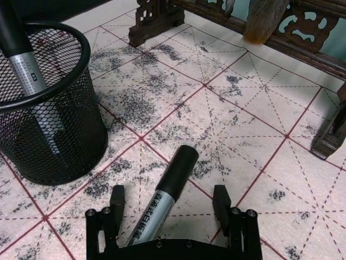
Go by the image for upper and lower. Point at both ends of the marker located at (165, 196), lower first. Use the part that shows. (135, 251) and (192, 148)
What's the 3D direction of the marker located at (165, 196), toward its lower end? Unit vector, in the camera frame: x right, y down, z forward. x=-0.46, y=0.70, z=-0.55
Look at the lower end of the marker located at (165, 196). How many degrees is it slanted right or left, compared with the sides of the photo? 29° left
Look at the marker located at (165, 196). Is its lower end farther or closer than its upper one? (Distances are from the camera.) closer
